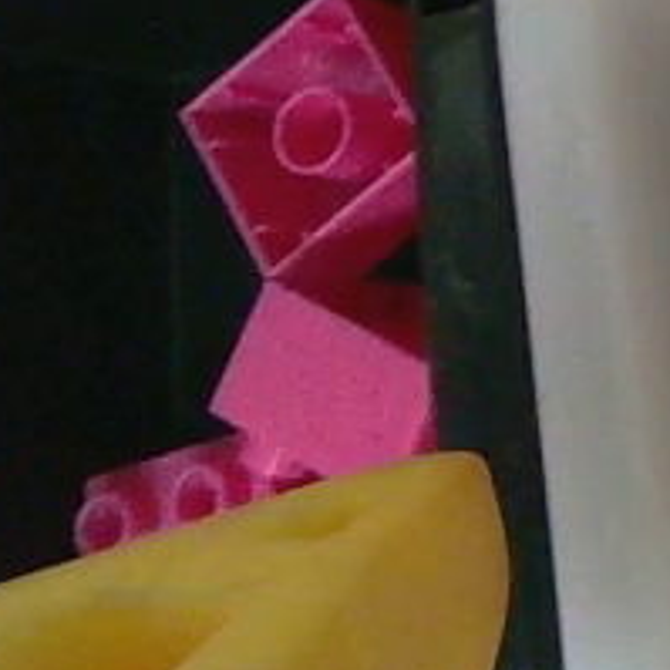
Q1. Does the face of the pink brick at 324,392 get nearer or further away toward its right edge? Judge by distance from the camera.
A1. nearer

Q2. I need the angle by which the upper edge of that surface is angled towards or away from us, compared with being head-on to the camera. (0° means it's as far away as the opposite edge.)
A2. 5 degrees towards us

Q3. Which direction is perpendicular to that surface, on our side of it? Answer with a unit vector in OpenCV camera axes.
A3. [-0.62, 0.04, -0.79]

